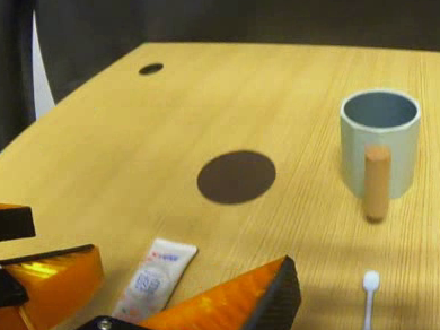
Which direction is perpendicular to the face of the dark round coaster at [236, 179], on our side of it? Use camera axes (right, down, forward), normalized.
x=-0.24, y=-0.71, z=-0.66
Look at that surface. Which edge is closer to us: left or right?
right
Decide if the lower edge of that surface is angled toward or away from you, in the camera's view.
toward
